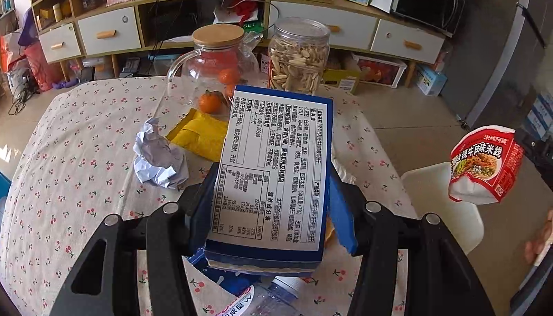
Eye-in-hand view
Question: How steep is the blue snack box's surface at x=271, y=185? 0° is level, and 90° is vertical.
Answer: 24°

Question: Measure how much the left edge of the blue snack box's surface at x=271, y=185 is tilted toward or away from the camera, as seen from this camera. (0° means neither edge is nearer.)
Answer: 5° toward

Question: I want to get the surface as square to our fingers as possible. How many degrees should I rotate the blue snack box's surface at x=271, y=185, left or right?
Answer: Turn it 6° left

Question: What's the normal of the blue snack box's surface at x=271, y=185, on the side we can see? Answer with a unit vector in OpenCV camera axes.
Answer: (0.11, -0.18, -0.98)

